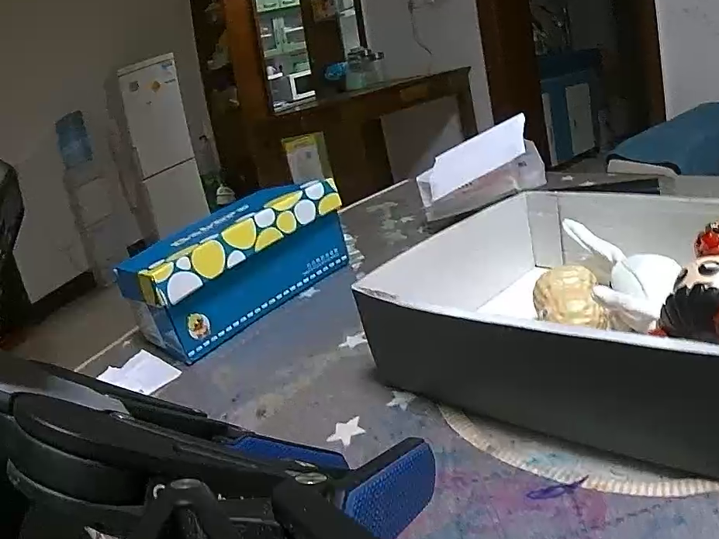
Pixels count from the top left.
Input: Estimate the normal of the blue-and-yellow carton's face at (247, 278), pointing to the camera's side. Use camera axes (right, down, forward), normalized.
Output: (0.65, 0.16, -0.74)
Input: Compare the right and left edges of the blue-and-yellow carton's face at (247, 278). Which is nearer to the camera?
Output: Left
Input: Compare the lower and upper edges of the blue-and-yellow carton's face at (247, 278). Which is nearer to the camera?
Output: Upper
